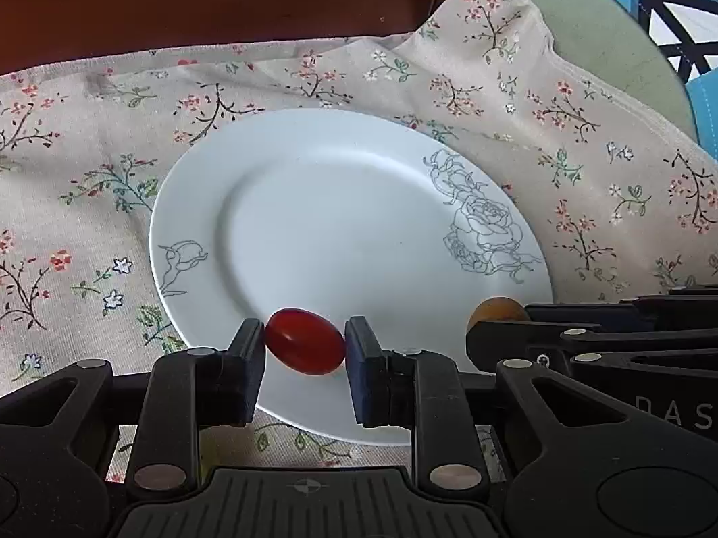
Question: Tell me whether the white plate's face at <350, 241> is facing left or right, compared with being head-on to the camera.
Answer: right

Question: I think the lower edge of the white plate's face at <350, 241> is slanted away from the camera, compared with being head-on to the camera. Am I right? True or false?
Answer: false

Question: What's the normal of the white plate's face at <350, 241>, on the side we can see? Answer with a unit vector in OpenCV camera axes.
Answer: [0.28, -0.58, -0.76]

